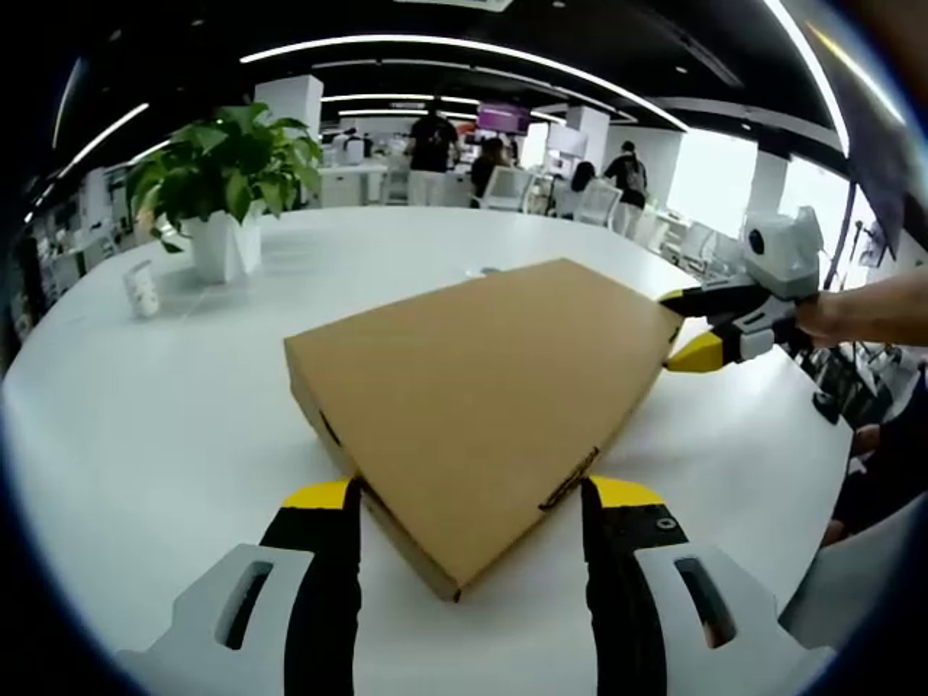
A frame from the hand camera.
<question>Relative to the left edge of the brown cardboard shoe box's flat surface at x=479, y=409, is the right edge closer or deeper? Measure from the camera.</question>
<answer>deeper</answer>
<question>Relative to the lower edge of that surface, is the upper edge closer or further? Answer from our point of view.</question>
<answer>further</answer>
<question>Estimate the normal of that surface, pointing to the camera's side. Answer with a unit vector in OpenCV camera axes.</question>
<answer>(0.12, -0.77, -0.62)</answer>
